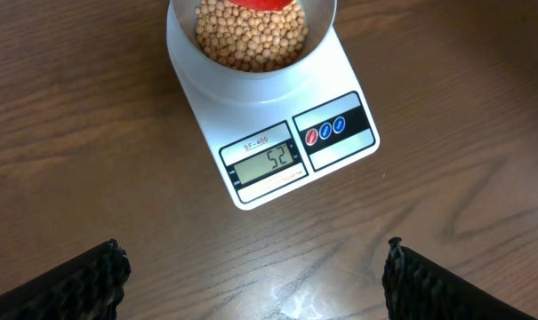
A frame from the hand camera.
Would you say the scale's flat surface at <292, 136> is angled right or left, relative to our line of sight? Right.
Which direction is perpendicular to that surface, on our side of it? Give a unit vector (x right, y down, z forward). [0.17, 0.03, -0.99]
